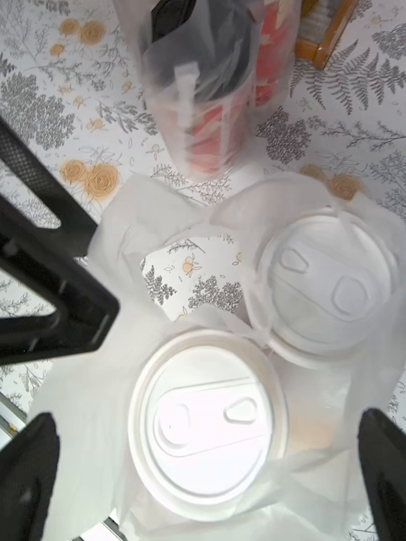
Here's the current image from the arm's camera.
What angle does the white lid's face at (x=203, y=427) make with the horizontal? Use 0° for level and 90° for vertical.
6 deg.
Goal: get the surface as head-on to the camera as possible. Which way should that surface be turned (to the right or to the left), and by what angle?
Turn it 11 deg right.
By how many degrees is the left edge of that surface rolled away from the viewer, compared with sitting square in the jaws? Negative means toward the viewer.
11
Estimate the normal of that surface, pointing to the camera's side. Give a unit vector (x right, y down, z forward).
[-0.19, -0.10, -0.98]
